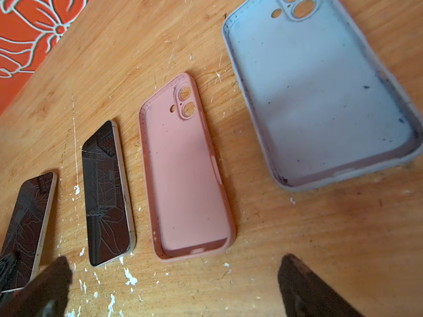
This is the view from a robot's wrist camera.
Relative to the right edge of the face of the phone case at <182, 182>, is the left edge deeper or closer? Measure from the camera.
Deeper.
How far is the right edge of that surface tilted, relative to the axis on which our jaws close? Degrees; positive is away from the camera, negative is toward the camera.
-38
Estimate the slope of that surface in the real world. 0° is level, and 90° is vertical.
0 degrees.
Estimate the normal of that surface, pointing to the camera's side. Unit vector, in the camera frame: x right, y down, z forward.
x=-0.48, y=-0.19, z=-0.86
